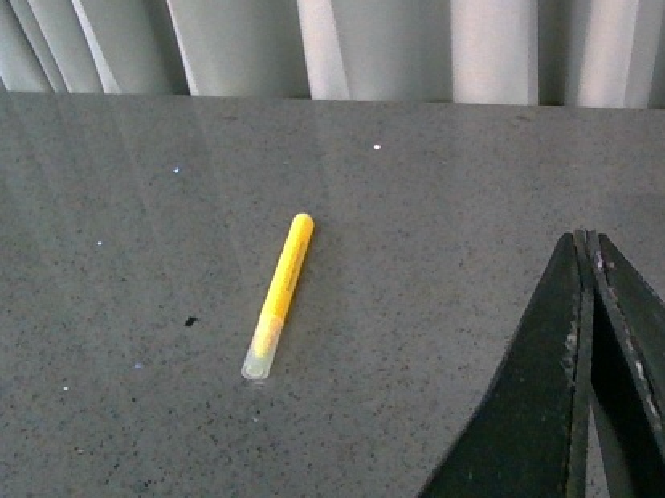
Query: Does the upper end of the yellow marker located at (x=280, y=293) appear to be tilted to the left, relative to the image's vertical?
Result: no
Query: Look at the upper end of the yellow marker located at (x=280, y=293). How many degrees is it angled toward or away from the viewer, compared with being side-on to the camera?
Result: 39 deg away
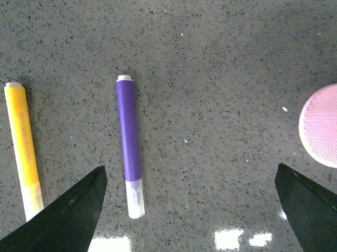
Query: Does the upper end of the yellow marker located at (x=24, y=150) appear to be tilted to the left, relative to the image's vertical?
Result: yes
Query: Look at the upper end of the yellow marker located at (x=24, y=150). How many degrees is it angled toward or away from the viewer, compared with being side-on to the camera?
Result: 3 deg toward
